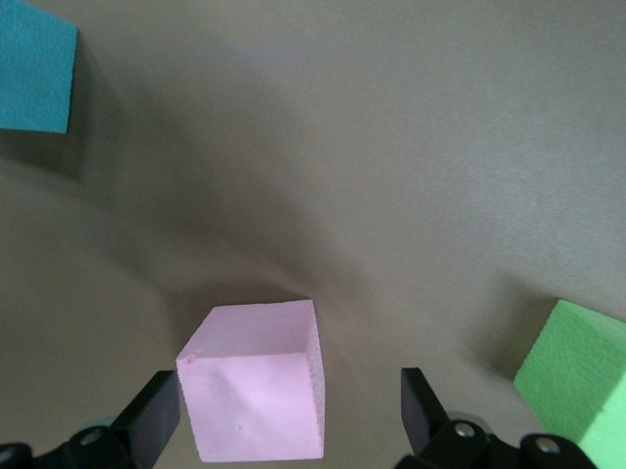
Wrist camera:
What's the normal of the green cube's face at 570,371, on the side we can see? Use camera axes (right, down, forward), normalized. [-0.94, -0.34, 0.04]
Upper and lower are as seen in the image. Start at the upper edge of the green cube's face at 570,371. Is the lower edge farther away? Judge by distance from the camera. No.
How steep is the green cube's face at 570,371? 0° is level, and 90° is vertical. 90°.
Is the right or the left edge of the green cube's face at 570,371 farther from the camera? Left.
